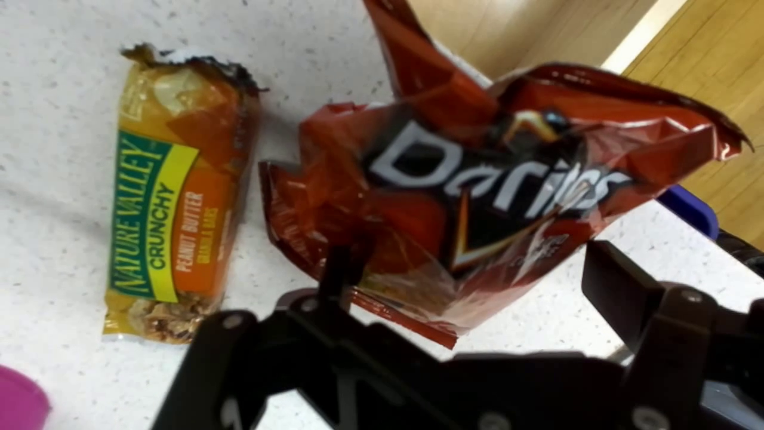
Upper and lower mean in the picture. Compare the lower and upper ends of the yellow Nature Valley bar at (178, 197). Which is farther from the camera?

Lower.

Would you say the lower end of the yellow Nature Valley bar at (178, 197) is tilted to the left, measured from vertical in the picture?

Yes.

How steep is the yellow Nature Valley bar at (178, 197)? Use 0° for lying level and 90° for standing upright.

1°.

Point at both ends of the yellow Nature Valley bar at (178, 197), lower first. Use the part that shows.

(155, 342) and (201, 54)

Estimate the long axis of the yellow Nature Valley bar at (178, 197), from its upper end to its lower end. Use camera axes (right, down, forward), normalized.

(-0.34, 0.82, 0.45)

